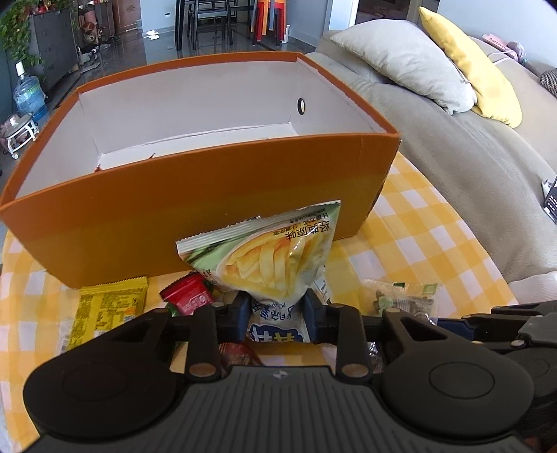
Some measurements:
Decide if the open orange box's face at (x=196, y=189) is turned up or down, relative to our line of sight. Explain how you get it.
Normal (right, down, forward): [0.29, 0.76, -0.58]
Result: Down.
